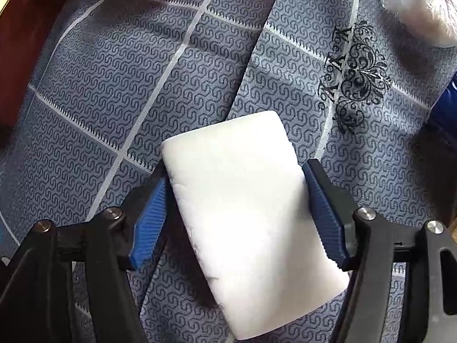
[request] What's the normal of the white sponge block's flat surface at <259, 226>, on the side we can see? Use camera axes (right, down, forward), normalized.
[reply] x=0.02, y=-0.18, z=-0.98
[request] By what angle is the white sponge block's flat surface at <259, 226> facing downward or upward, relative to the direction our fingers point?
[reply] 43° up.
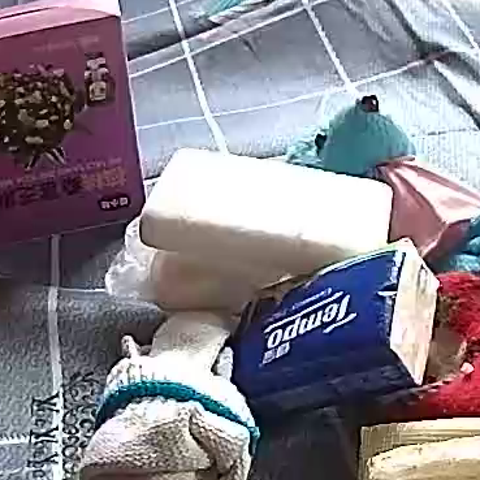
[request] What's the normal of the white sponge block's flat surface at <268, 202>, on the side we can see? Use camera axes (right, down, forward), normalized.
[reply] x=0.07, y=-0.78, z=-0.63
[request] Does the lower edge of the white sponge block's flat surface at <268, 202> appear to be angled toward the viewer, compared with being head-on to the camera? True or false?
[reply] True.
